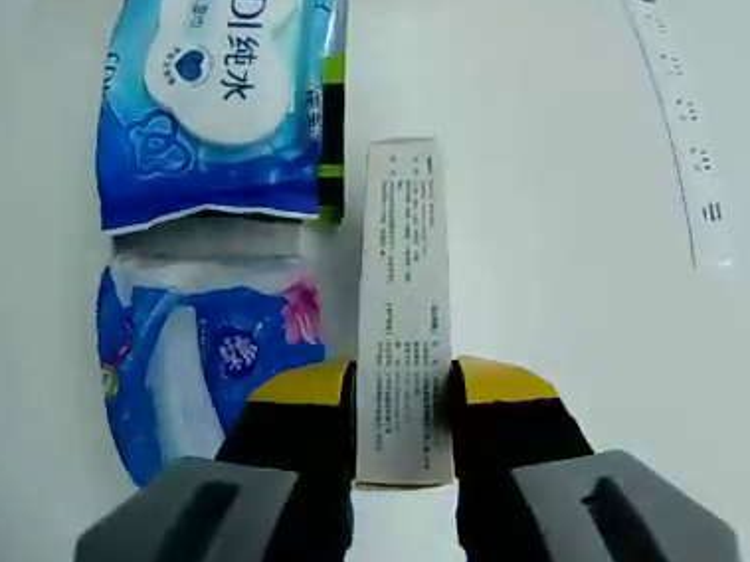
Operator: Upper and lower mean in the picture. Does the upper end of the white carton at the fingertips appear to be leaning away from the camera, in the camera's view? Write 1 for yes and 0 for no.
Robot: 1
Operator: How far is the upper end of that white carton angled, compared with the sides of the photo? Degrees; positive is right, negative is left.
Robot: 1
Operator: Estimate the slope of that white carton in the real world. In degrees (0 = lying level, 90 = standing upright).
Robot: 17°
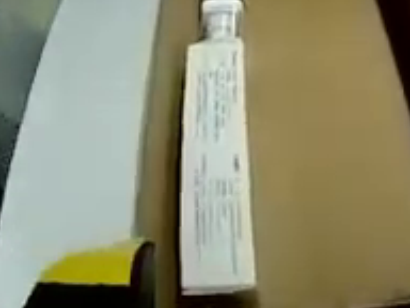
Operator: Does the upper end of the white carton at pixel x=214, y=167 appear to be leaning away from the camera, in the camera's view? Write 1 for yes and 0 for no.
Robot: 1
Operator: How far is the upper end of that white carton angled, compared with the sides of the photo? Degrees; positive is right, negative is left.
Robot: 0
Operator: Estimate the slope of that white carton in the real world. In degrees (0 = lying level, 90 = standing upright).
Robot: 1°
